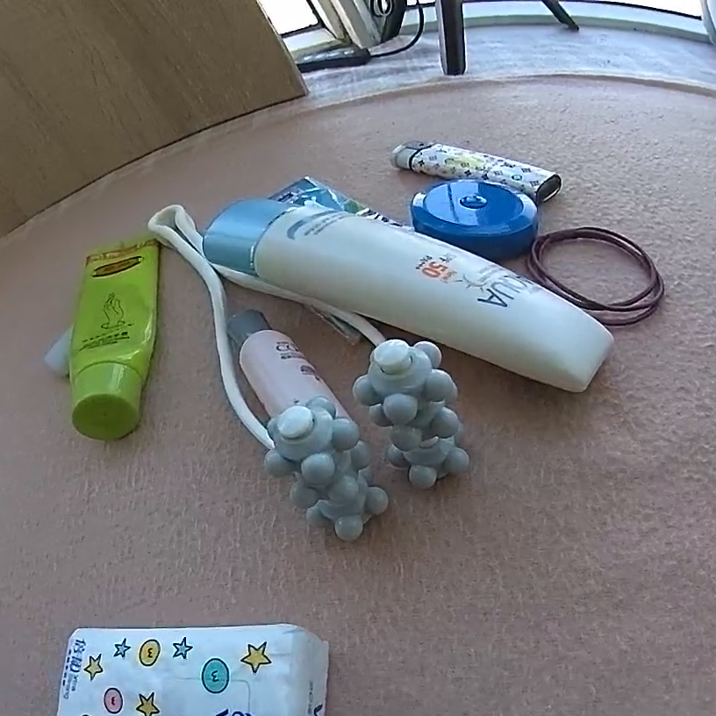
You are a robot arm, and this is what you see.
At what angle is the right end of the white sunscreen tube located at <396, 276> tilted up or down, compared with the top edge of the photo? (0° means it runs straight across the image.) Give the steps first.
Ends: right <604, 366>; left <174, 224>
Result: Down by 18 deg

